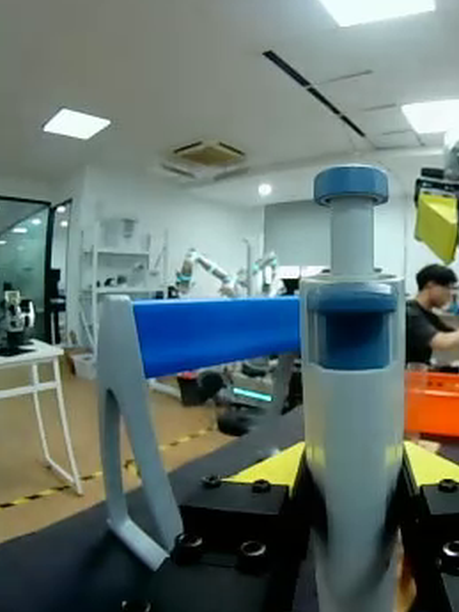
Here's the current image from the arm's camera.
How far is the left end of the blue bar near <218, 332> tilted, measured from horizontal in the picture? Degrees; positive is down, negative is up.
5
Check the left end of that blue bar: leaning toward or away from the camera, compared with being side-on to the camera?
toward the camera
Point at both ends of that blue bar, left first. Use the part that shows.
<136, 338> and <301, 325>
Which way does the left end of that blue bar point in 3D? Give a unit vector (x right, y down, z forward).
[-0.74, 0.01, -0.67]
